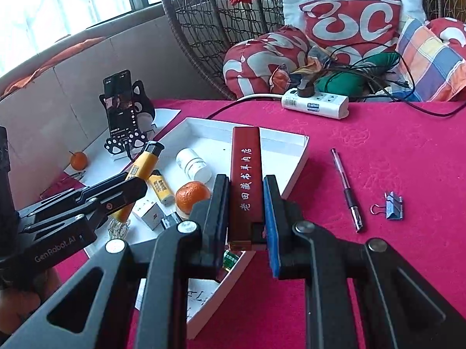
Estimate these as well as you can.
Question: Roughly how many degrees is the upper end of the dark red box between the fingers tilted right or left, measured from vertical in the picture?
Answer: 0 degrees

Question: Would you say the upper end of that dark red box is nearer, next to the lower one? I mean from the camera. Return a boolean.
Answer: false

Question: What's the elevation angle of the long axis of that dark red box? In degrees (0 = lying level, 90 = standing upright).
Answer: 4 degrees

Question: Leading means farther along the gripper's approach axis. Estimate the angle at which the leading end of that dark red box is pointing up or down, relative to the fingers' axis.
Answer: up by 20 degrees

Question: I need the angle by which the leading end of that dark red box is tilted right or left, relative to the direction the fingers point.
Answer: 0 degrees

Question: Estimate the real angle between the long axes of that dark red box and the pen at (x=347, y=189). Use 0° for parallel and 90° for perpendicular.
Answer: 5 degrees

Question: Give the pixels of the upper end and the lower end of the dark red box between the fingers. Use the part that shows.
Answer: (x=246, y=126) and (x=245, y=250)

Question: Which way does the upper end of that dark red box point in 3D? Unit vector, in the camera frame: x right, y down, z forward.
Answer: (0.05, -0.75, 0.66)

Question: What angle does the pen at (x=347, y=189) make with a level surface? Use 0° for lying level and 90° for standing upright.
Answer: 1 degree

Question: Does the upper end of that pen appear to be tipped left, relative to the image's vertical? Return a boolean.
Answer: true

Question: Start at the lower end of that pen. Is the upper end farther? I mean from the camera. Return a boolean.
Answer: true

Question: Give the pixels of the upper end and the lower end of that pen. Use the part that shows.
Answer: (x=332, y=148) and (x=361, y=231)

